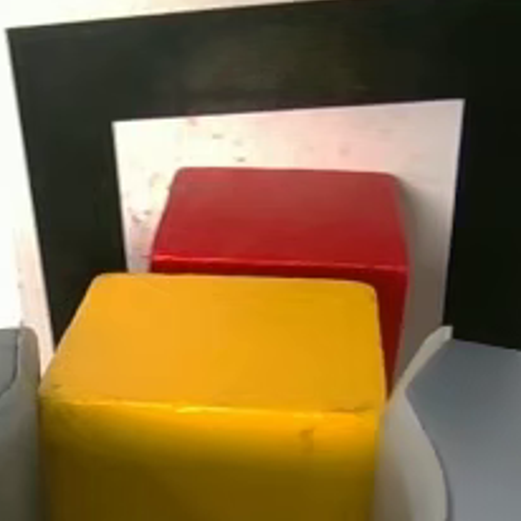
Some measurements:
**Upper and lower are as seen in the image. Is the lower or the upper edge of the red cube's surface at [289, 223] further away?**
Upper.

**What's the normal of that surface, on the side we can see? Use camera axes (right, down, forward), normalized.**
[0.04, -0.91, -0.42]

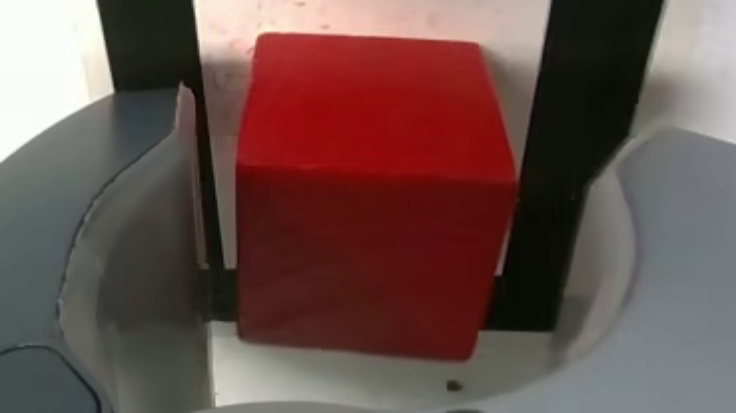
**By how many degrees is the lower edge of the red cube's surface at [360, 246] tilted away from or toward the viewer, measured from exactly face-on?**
38° away.

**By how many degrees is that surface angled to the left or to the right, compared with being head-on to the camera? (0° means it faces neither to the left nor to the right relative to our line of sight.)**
0°.

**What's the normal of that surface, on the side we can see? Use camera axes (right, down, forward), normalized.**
[0.02, 0.58, -0.82]

